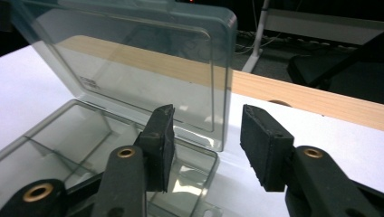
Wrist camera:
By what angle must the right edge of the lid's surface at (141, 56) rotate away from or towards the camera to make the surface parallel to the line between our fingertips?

Turn it away from the camera by 25 deg

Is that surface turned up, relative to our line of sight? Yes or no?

No

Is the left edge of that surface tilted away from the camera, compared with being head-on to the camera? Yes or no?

Yes

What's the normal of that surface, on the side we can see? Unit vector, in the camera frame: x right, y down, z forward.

x=-0.42, y=0.76, z=-0.49

